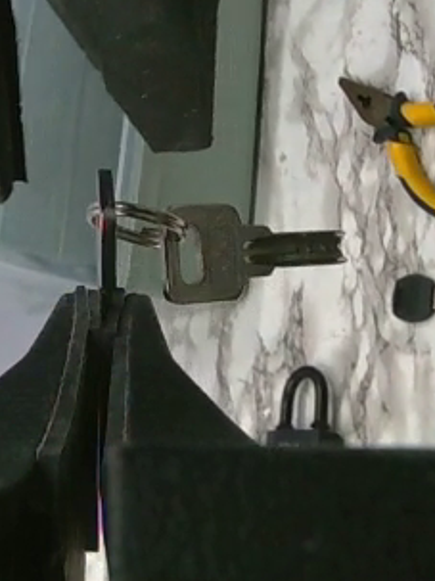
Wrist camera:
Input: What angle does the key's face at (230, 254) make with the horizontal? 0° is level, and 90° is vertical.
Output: 81°
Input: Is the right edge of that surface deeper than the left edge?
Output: yes
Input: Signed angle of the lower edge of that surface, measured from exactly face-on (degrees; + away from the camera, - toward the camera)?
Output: -5
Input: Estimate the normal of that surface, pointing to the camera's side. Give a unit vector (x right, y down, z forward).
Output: (0.38, -0.03, -0.93)
